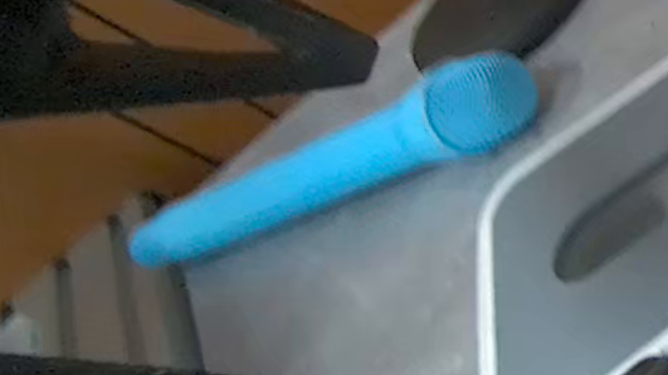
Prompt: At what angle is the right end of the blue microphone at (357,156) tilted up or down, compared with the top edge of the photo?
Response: 25° up

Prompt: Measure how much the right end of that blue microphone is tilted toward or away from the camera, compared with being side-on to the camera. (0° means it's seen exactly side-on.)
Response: 49° toward

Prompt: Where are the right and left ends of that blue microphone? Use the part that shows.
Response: (531,75) and (132,258)

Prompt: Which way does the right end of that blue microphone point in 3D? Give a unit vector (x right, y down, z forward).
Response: x=0.59, y=-0.28, z=-0.76

